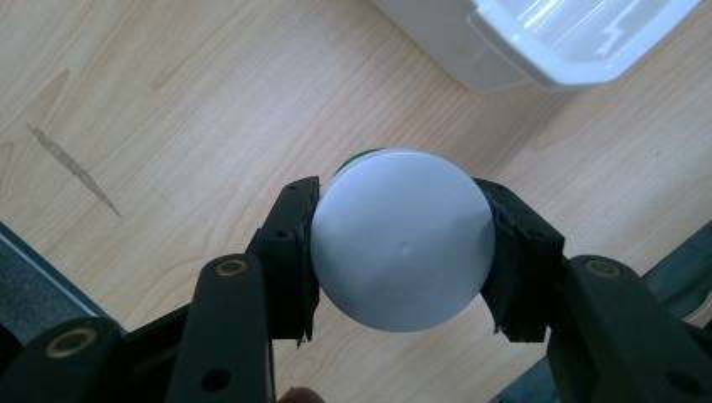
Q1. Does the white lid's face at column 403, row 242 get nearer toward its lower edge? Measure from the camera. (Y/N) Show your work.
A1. Normal (right, down, forward): [0.01, 0.13, -0.99]
Result: N

